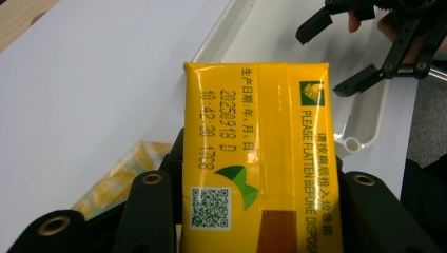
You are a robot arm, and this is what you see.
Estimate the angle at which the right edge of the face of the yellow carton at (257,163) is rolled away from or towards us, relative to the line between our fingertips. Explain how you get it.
Normal (right, down, forward): [0.00, -0.15, -0.99]
Line between the fingertips: [1.00, 0.00, 0.00]
Result: 0 degrees.

